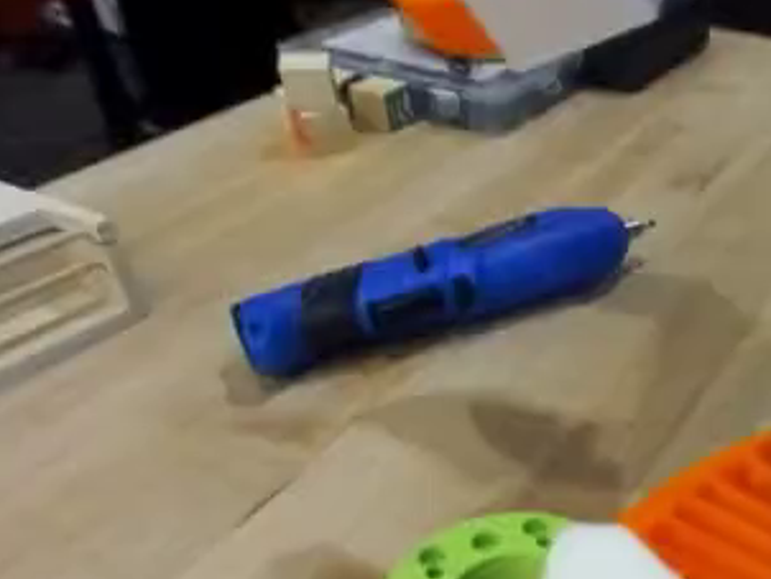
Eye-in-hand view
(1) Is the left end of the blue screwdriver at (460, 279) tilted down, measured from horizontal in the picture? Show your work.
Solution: Ends: left (241, 340); right (653, 226)
Result: yes
